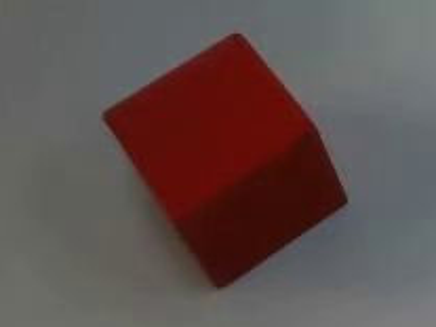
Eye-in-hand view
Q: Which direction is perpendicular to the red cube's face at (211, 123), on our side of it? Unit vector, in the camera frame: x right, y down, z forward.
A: (-0.22, -0.54, -0.81)
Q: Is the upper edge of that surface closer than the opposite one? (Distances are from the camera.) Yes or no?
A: no
